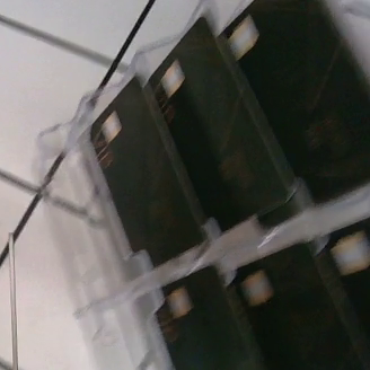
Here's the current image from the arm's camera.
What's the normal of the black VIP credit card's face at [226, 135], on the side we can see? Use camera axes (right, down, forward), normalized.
[-0.57, -0.05, -0.82]
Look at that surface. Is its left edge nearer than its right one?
no
